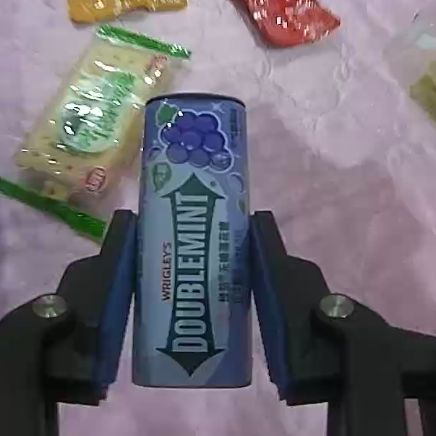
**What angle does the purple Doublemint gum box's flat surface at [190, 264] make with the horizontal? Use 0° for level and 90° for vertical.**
11 degrees

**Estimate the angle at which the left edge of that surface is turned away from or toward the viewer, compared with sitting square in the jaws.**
away from the viewer by 3 degrees

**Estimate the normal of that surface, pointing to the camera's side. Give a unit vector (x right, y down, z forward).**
(0.01, -0.22, -0.97)

